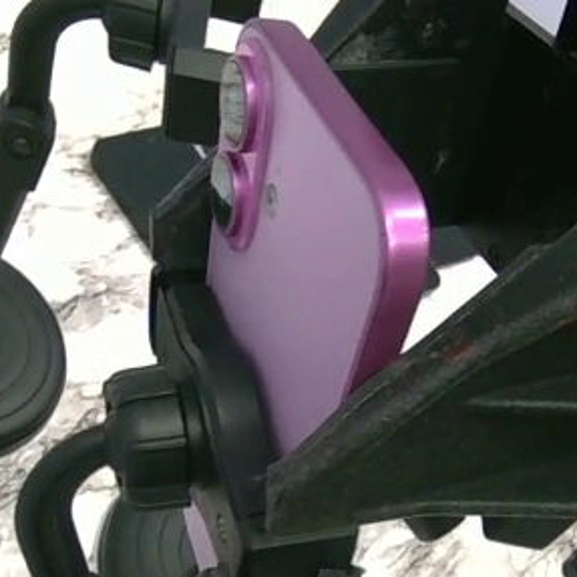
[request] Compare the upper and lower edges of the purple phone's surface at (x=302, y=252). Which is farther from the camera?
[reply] lower
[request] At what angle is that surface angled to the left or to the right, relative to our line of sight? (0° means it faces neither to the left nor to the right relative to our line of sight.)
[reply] left by 67°
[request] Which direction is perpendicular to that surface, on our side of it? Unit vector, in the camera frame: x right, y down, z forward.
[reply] x=-0.92, y=0.09, z=-0.38
